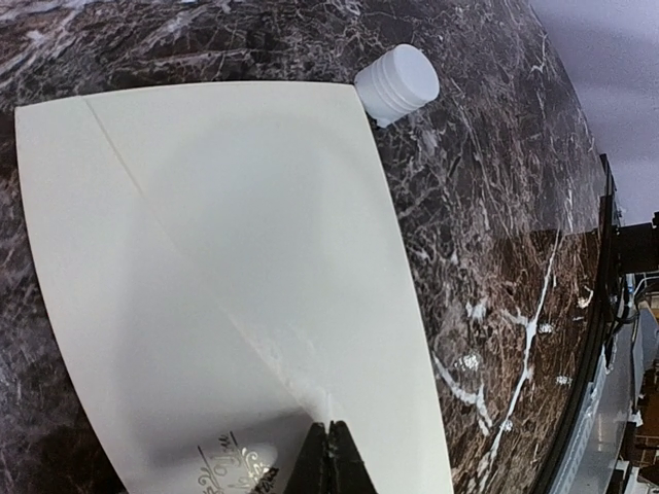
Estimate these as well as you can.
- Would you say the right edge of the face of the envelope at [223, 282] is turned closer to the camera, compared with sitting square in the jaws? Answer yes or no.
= No
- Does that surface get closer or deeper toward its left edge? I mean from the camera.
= Closer
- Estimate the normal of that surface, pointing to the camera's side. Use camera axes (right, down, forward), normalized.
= (0.57, -0.11, -0.81)
